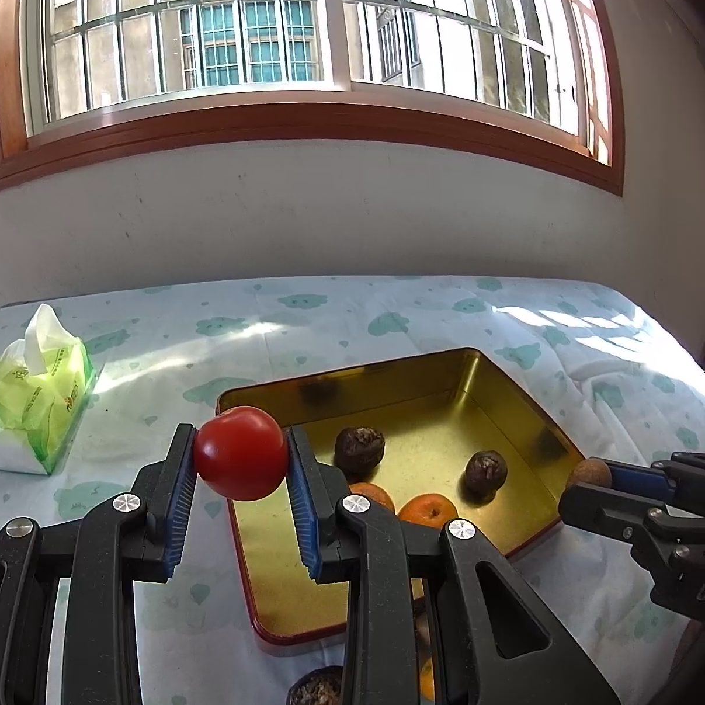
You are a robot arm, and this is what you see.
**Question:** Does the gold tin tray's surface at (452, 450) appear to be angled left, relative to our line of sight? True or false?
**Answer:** false

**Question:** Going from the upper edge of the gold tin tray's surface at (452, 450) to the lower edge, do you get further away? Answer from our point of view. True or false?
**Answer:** false

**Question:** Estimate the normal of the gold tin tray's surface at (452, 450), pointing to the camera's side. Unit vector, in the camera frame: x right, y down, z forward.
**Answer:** (0.09, -0.83, -0.55)

